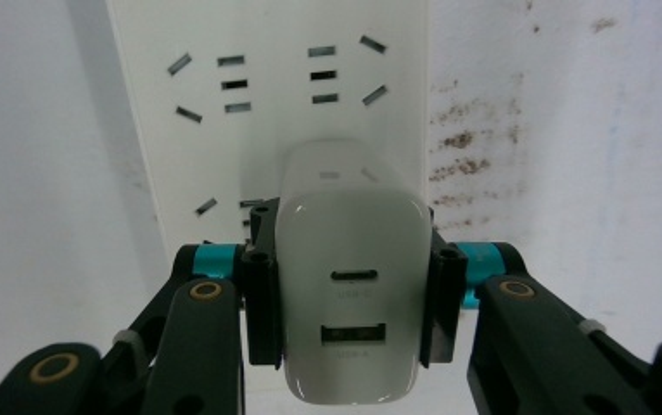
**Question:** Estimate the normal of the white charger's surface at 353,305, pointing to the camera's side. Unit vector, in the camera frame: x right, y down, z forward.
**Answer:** [0.09, 0.35, -0.93]

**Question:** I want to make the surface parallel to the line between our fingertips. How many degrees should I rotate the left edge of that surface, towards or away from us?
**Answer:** 0 deg

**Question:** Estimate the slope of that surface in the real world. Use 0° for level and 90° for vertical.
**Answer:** 1 deg

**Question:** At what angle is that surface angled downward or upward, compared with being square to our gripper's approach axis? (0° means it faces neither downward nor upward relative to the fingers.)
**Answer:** 2 deg down

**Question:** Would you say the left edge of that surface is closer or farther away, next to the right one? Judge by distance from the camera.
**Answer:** closer

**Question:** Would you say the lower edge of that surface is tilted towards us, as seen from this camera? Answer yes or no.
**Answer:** no

